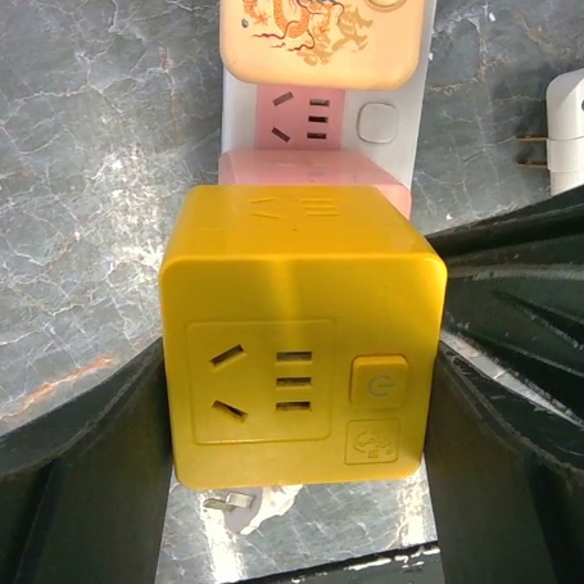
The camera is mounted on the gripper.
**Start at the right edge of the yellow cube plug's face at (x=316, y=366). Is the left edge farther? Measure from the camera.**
No

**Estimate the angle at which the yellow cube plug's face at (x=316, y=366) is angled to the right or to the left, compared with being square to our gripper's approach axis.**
7° right

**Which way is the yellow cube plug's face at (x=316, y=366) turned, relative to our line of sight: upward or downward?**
Down

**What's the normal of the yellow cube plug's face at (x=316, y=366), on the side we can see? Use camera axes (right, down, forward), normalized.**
[0.08, 0.38, -0.92]

